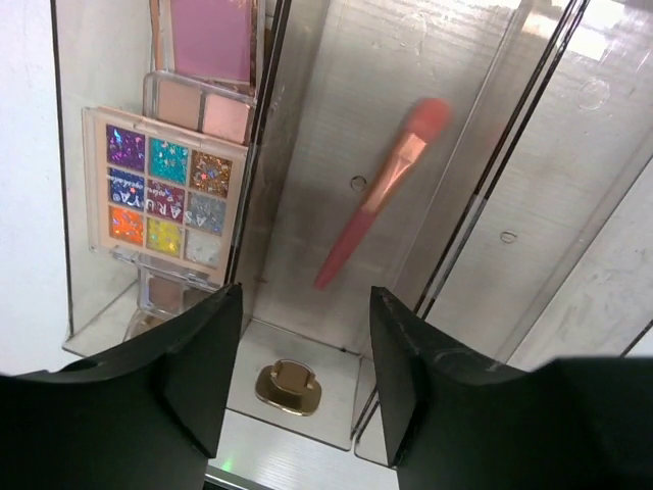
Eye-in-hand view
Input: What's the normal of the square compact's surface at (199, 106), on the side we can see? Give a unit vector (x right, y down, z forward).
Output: [-0.09, 0.16, -0.98]
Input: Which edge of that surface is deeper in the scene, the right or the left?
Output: The left edge
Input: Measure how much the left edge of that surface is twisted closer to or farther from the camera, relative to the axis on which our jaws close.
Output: 6° farther from the camera
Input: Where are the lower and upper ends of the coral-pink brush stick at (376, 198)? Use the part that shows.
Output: (317, 288) and (441, 99)
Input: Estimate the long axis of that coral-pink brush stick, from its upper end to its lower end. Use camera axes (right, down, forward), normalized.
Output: [-0.46, 0.73, 0.51]
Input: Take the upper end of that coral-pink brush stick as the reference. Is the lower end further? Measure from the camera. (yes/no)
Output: Yes
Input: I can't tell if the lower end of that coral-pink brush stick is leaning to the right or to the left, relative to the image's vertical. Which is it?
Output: To the left
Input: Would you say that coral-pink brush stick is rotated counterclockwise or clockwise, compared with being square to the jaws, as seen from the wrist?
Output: Clockwise
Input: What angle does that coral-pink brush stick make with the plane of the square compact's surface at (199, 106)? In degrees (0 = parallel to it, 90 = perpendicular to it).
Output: 20°
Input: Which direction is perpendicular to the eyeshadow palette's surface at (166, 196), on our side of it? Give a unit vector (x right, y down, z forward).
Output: [-0.14, 0.47, -0.87]
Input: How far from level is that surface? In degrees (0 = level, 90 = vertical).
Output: 2°
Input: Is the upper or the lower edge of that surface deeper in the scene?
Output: The lower edge
